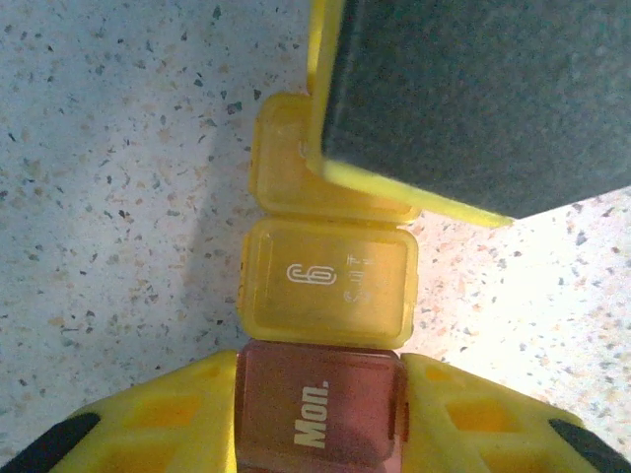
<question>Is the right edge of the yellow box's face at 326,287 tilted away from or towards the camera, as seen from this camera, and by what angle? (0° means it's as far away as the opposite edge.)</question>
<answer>2 degrees away from the camera</answer>
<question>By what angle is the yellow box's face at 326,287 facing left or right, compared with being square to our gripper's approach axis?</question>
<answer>2 degrees right</answer>
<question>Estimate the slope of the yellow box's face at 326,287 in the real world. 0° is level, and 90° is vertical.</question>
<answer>5 degrees</answer>
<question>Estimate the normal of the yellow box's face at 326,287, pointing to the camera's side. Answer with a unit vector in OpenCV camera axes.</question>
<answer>(0.01, -0.05, -1.00)</answer>
